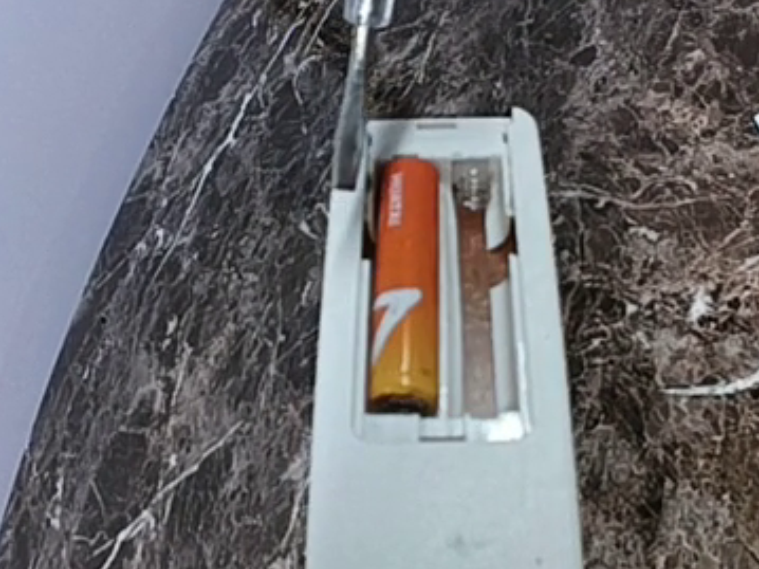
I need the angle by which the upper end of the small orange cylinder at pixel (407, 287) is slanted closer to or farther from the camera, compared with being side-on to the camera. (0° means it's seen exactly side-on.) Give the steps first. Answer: Ends: upper (408, 160); lower (405, 415)
Axis, lower to upper (right, down, forward): (0.03, -0.85, 0.52)
Result: farther from the camera by 32 degrees
